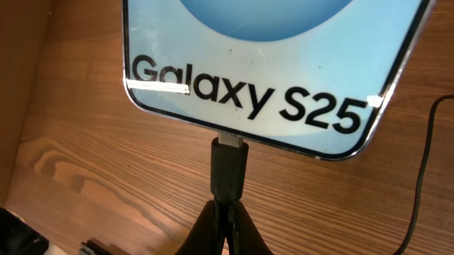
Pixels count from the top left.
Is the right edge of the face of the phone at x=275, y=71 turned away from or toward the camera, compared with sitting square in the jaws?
Toward.
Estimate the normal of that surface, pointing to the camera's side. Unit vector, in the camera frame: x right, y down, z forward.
(-0.29, 0.29, -0.91)
